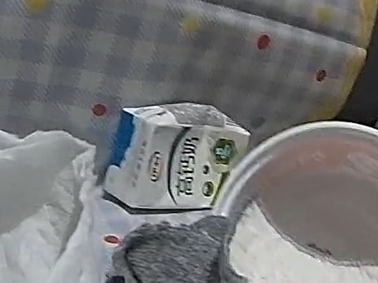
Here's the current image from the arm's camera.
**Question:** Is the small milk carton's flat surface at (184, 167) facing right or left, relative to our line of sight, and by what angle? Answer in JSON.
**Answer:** {"direction": "right", "degrees": 45}

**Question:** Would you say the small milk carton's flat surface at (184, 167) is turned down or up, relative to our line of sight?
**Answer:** down

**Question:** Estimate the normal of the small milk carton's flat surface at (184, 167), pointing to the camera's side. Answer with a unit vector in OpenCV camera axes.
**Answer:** [0.69, 0.22, -0.69]

